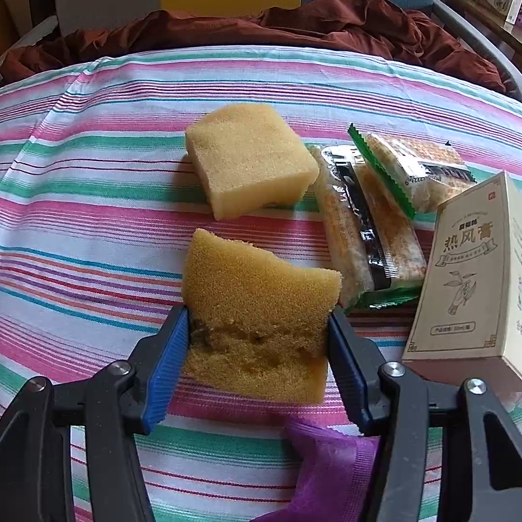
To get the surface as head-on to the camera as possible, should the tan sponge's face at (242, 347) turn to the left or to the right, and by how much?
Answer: turn it 9 degrees to the right
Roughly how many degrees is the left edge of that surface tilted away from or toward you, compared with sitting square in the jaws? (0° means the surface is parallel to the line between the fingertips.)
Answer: 6 degrees away from me
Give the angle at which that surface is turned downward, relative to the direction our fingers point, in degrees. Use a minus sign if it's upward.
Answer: -23
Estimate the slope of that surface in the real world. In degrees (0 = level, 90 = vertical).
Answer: 23 degrees
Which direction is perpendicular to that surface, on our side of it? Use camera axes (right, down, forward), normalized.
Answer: x=-0.09, y=-0.04, z=-1.00
